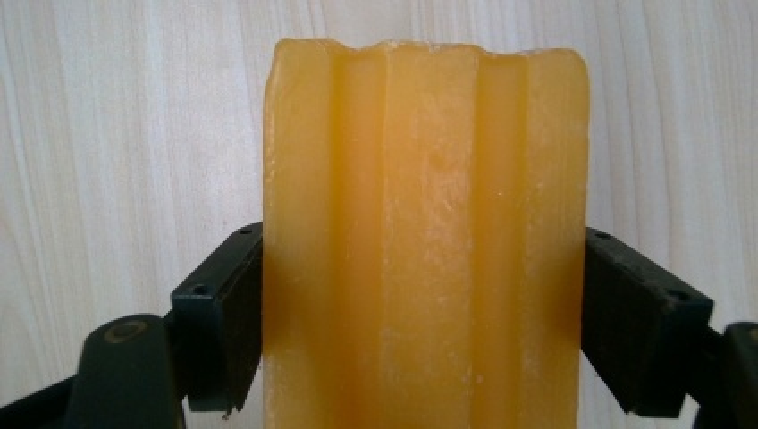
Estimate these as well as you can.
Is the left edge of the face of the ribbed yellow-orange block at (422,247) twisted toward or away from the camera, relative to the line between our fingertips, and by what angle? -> 1° away
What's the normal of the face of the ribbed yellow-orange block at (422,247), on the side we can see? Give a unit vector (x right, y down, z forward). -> x=-0.01, y=0.02, z=-1.00
